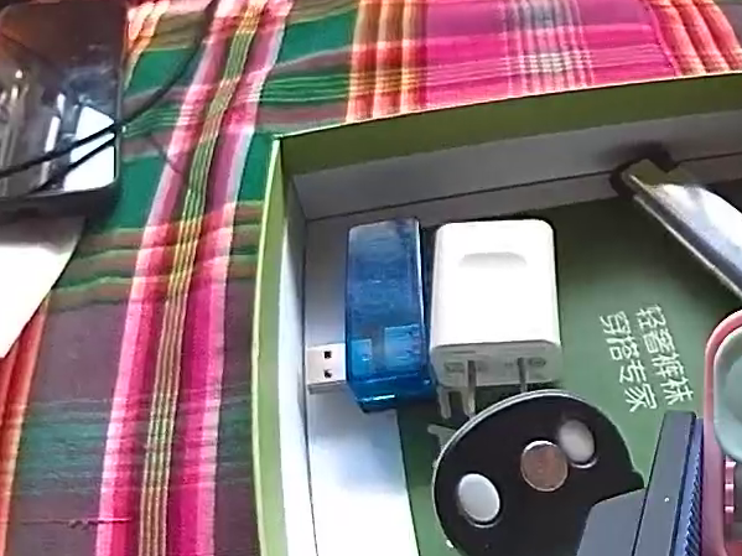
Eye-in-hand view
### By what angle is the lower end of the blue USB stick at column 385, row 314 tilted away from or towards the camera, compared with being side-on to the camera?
Towards the camera by 34 degrees.

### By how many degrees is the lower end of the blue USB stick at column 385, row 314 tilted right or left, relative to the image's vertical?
Right by 2 degrees.

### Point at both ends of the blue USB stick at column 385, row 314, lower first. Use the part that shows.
column 390, row 409 and column 383, row 219

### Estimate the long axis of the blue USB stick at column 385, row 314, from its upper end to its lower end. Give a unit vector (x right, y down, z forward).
[0.00, 0.81, -0.58]

